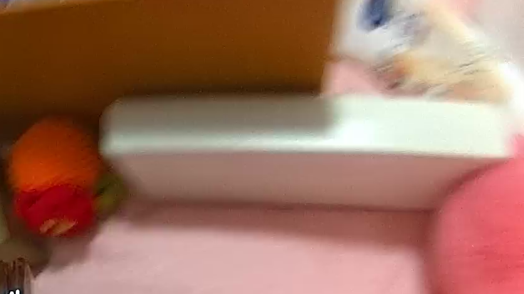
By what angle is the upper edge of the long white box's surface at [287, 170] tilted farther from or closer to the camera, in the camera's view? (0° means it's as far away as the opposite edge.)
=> 60° closer to the camera
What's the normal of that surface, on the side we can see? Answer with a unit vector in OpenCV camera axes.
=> x=-0.02, y=0.84, z=-0.54
